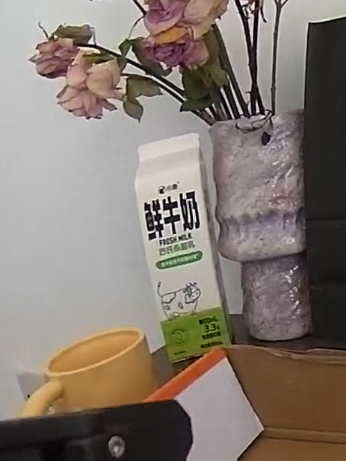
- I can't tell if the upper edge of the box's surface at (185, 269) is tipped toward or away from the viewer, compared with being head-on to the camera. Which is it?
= toward
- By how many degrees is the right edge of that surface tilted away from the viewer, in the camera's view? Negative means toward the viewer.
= -6
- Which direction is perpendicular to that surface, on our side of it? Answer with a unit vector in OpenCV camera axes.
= x=-0.14, y=0.10, z=-0.99
